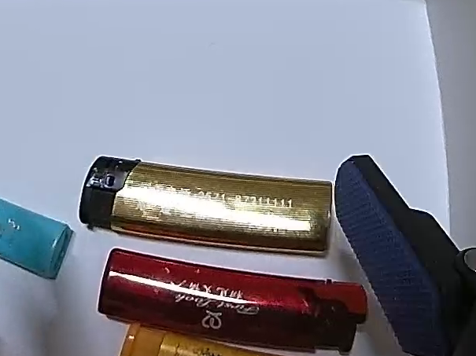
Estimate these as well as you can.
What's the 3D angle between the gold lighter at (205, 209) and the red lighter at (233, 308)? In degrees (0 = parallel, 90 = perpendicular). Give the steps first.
Ends: right (330, 220); left (82, 190)
Axis, left to right (right, down, forward): (0.99, 0.11, -0.03)
Other ends: right (365, 320); left (101, 282)
Other axis, left to right: (0.99, 0.14, -0.04)
Result: 2 degrees.
